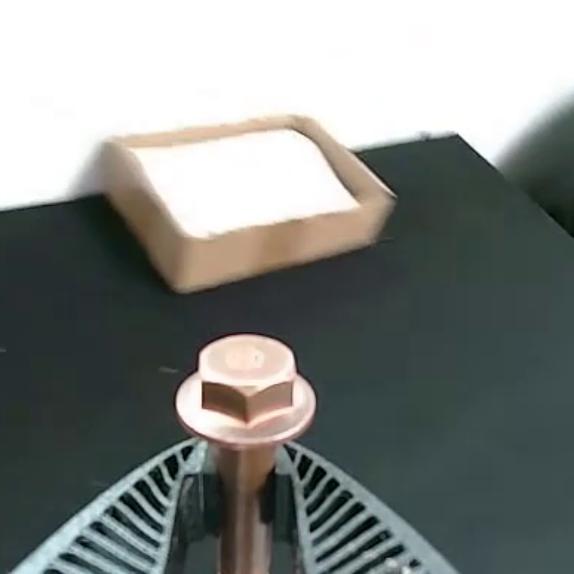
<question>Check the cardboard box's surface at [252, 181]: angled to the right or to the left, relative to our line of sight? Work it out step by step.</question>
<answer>Normal (right, down, forward): [0.26, -0.70, -0.66]
Result: Right.</answer>
